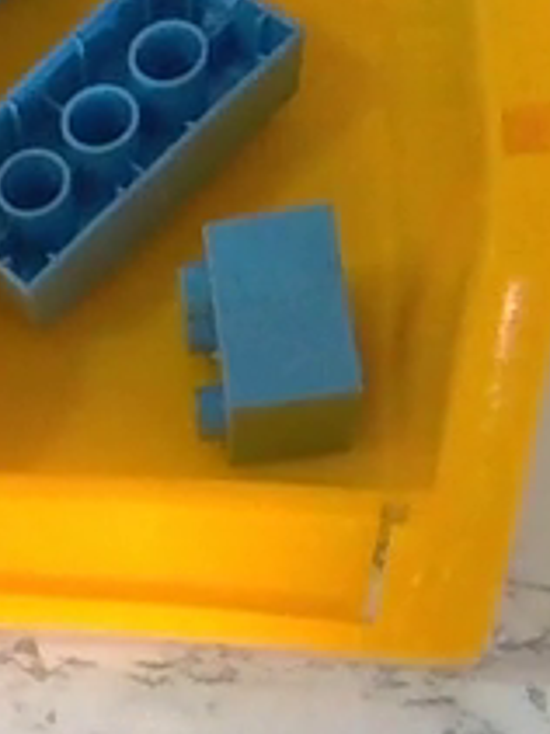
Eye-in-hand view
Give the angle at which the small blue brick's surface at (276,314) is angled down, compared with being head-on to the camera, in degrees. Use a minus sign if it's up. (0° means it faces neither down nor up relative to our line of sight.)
-22
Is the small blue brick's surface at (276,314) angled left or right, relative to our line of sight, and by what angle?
0 degrees.
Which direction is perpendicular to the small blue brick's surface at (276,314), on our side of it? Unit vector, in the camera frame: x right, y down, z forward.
x=0.00, y=-0.35, z=-0.94
